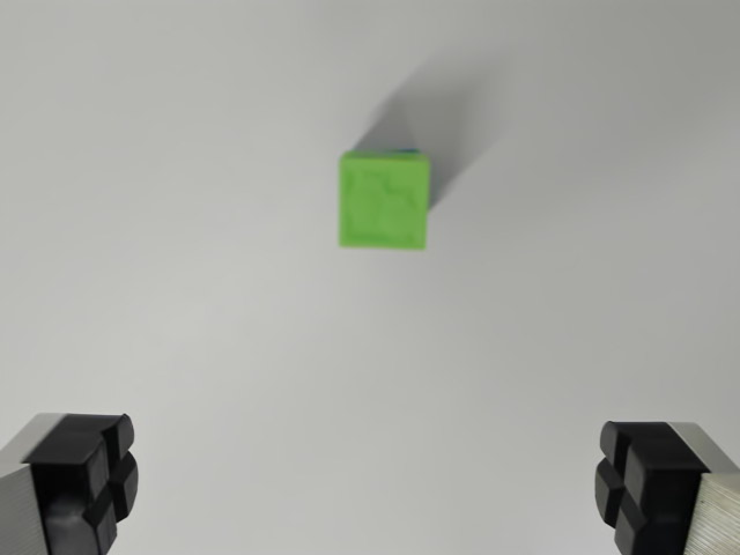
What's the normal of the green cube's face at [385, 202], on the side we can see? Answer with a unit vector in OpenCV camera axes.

x=0.00, y=0.27, z=-0.96

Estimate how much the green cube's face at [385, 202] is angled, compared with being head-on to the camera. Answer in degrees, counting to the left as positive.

-1

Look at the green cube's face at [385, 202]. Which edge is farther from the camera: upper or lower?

the lower edge

